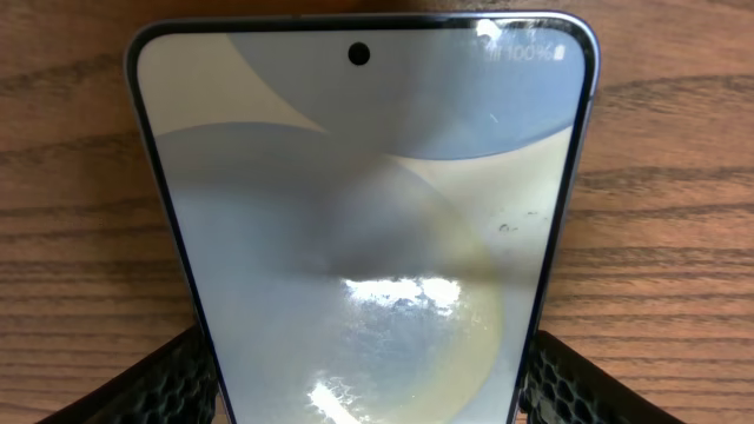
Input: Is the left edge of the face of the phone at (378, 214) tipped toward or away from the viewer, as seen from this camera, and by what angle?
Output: 0 deg
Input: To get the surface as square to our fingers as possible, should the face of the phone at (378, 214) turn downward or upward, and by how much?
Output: Turn it 2 deg upward
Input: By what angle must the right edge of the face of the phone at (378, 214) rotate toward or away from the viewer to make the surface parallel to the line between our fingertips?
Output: 0 deg
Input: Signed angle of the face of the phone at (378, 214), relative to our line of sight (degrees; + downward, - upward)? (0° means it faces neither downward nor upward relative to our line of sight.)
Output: 29
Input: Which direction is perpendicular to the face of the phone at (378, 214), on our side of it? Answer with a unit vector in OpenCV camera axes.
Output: (-0.01, 0.48, -0.88)
